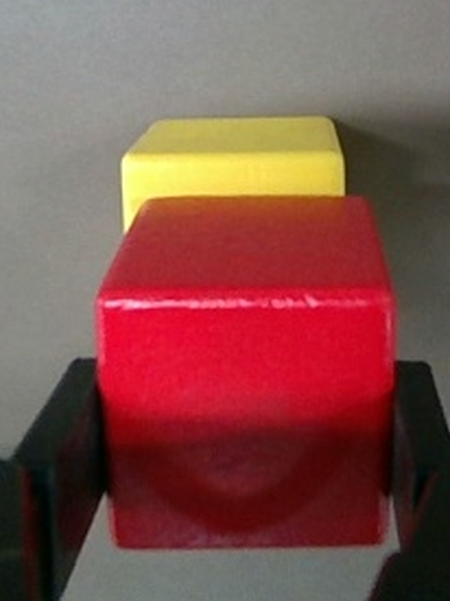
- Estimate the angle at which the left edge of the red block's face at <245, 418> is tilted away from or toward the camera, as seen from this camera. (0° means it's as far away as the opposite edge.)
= away by 2 deg
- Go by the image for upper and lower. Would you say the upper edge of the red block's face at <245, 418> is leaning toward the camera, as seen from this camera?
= yep
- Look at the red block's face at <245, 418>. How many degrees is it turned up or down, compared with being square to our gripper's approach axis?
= down by 2 deg
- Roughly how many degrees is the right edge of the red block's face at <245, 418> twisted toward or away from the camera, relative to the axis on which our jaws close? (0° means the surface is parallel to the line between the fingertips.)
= away by 2 deg
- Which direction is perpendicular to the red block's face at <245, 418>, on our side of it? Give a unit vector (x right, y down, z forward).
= [-0.06, 0.36, -0.93]
